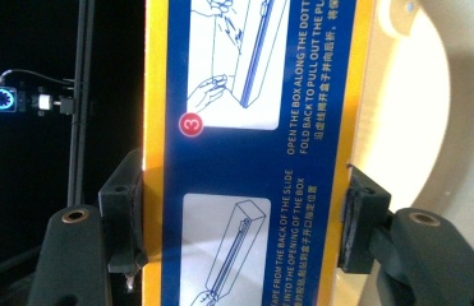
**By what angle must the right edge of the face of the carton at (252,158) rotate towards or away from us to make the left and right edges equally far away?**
turn it towards us by 5 degrees

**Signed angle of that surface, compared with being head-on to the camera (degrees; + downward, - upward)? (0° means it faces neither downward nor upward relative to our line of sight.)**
12

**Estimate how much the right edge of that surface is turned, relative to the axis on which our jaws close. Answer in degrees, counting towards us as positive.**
5

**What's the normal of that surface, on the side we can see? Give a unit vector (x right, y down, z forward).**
x=0.04, y=0.19, z=-0.98

